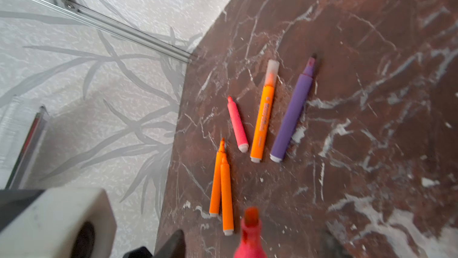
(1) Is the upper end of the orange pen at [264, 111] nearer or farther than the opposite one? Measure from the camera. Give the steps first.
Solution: Ends: upper [274, 60]; lower [254, 162]
Axis, lower to upper (right, down, forward): [0.22, -0.97, 0.07]
Result: farther
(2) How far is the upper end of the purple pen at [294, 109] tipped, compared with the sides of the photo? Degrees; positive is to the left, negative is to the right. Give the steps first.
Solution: Ends: upper [315, 54]; lower [274, 161]
Result: -21
